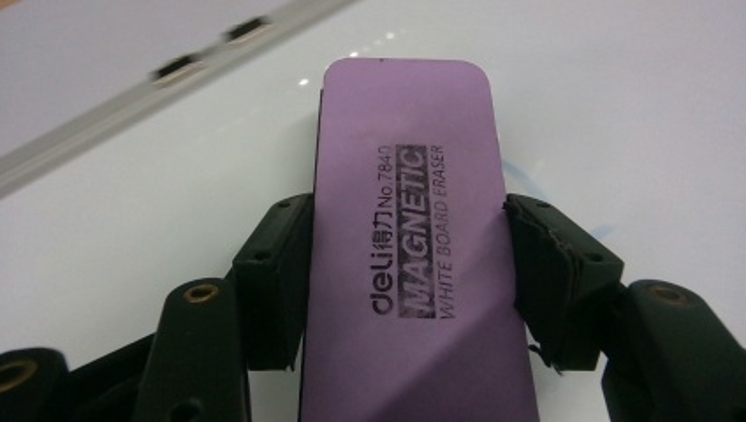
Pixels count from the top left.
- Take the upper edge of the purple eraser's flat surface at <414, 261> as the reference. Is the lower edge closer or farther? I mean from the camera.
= Closer.
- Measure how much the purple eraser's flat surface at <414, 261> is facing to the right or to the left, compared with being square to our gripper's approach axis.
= 3° to the right.
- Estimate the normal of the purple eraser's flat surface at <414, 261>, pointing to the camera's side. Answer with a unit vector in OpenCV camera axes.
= [0.03, -0.39, -0.92]
